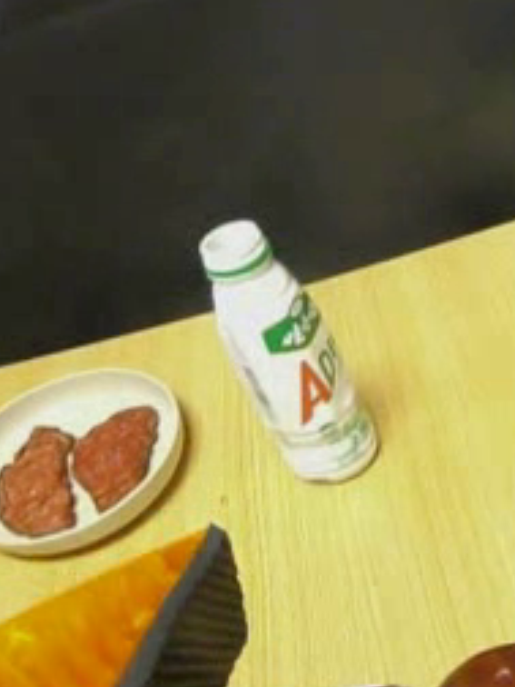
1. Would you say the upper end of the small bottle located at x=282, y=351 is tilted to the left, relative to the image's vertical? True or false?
true
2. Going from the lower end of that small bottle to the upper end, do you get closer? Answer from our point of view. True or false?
true
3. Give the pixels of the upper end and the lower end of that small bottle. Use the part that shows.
x=220, y=224 and x=349, y=477
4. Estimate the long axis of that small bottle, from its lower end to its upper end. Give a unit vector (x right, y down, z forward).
x=-0.36, y=-0.81, z=-0.45
